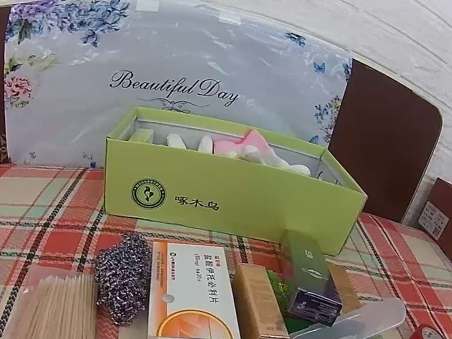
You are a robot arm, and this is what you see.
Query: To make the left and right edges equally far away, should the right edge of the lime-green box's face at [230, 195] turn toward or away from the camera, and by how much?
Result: Turn it toward the camera by 4°
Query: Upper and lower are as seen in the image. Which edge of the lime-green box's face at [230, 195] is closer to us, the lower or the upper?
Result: Upper
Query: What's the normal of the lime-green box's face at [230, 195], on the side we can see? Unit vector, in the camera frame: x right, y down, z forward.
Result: x=0.05, y=0.39, z=-0.92
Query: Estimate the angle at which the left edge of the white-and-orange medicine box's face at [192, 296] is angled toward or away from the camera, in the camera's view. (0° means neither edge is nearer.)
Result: Toward by 11°
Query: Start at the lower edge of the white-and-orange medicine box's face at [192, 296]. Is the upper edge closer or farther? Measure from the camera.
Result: Farther
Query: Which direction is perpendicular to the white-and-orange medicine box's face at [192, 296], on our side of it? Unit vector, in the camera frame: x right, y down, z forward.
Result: x=0.19, y=-0.90, z=-0.38
